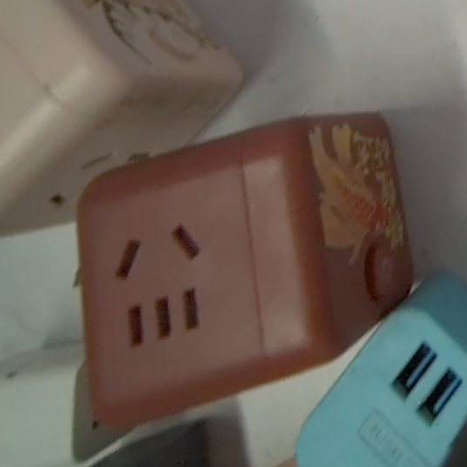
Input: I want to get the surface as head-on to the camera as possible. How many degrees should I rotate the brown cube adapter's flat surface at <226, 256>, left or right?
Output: Turn it 32 degrees right.
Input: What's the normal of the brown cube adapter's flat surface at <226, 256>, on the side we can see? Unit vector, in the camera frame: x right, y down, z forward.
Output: x=-0.52, y=0.11, z=-0.85
